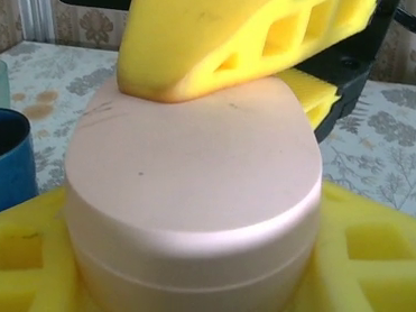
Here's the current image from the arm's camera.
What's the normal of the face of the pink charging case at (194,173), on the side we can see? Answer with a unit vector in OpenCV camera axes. x=0.05, y=-0.76, z=-0.64
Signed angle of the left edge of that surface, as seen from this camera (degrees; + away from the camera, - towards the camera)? -3
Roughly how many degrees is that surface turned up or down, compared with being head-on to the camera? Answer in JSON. {"direction": "up", "degrees": 48}
